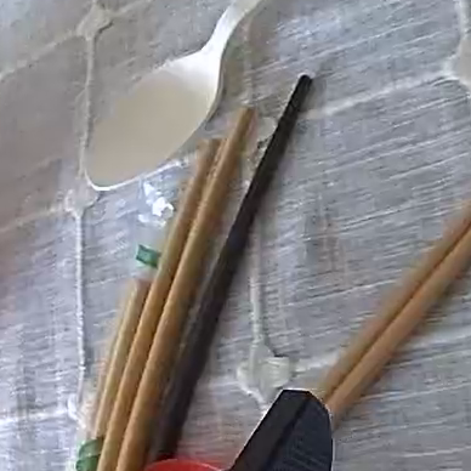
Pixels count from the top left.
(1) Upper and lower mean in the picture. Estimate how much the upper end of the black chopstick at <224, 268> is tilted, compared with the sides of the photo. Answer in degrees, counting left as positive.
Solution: -21
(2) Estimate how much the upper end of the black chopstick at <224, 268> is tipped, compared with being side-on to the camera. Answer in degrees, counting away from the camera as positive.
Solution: -4
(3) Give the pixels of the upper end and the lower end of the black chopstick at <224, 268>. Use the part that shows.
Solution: <308, 76> and <155, 466>
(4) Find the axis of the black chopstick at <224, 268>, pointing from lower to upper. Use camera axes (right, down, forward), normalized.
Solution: x=0.39, y=-0.92, z=-0.02
